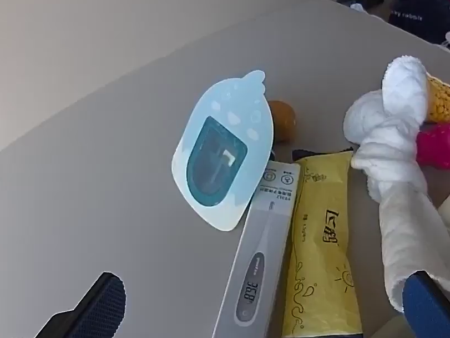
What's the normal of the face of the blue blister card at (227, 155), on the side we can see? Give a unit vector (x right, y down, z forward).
[-0.59, 0.09, -0.80]
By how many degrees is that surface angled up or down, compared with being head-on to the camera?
down by 4 degrees
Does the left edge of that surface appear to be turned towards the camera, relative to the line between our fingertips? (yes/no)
no
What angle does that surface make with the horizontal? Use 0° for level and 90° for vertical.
55 degrees
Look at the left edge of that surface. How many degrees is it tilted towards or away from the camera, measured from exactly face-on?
away from the camera by 36 degrees
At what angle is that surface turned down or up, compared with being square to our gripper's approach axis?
up by 6 degrees
